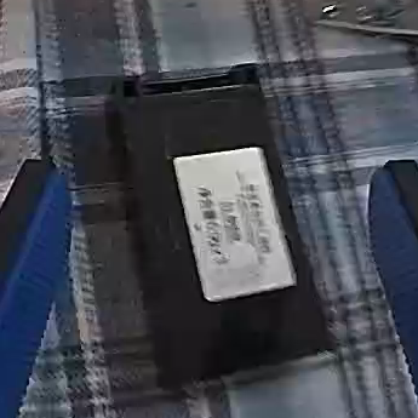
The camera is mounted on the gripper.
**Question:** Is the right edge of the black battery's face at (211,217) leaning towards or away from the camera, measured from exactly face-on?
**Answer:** away from the camera

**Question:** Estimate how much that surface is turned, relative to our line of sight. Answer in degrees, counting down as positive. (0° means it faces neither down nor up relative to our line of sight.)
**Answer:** -14

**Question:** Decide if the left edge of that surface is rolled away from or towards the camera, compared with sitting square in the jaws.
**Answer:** towards the camera

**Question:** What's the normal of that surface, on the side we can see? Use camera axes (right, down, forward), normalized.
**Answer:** (0.23, -0.24, -0.94)

